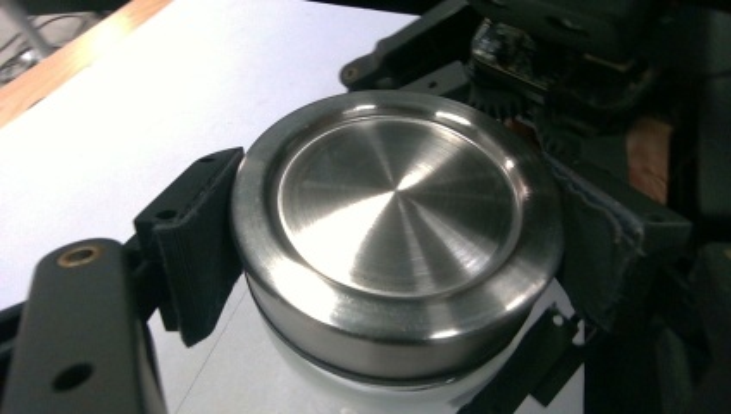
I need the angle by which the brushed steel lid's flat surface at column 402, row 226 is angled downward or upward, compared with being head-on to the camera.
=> upward by 33°
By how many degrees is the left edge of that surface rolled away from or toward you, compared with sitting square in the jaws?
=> 0°
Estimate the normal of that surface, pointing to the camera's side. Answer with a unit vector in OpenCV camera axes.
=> [0.00, -0.59, -0.81]
